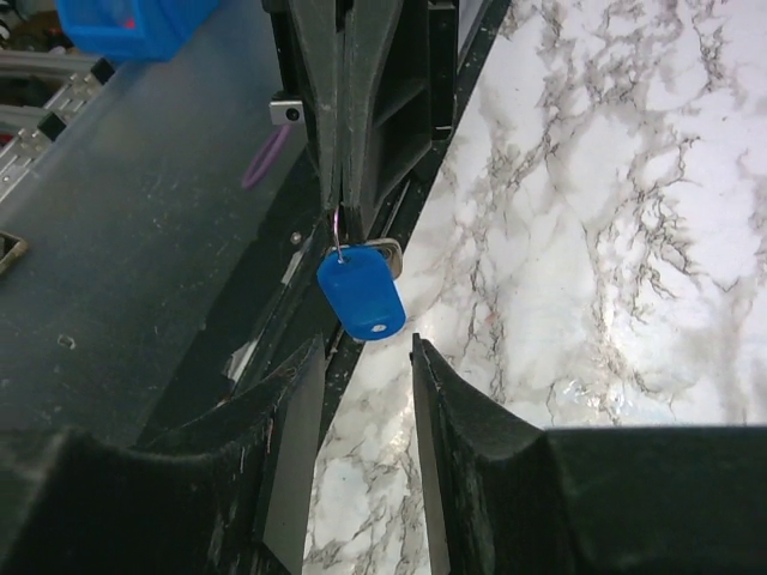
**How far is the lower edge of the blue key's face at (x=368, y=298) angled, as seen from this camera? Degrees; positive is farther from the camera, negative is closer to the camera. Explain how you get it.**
Normal (right, down, forward): x=0.13, y=0.60, z=-0.79
Result: 39

